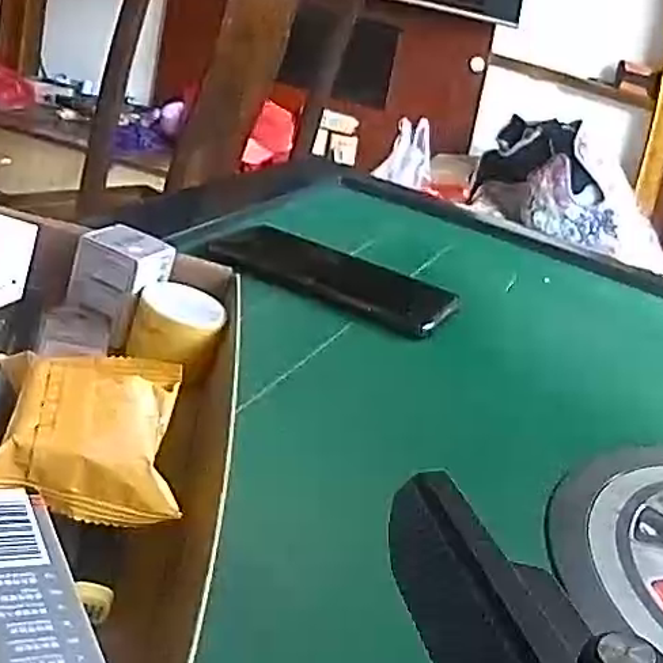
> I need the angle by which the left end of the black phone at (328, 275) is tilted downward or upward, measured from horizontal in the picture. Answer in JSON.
{"direction": "up", "degrees": 20}
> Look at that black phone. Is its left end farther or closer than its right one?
Farther.
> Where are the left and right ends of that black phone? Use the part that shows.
(203, 231) and (452, 321)
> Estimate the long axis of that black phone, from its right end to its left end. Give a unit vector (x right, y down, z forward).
x=-0.89, y=-0.34, z=0.29
